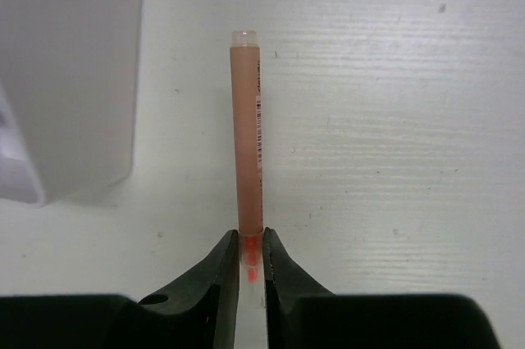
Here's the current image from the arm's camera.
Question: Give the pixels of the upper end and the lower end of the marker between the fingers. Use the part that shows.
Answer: (245,30) and (251,282)

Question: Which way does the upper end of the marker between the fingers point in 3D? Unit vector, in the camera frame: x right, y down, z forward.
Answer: (-0.01, -0.97, -0.24)

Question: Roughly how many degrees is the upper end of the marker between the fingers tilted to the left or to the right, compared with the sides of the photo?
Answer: to the left by 1 deg

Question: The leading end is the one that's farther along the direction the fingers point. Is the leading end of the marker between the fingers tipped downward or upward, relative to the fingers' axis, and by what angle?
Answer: upward by 58 deg

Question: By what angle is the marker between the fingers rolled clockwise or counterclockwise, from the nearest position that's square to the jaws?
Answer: 0 deg

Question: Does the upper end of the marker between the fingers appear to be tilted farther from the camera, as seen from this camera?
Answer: no

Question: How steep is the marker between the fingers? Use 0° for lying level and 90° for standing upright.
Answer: 6 deg

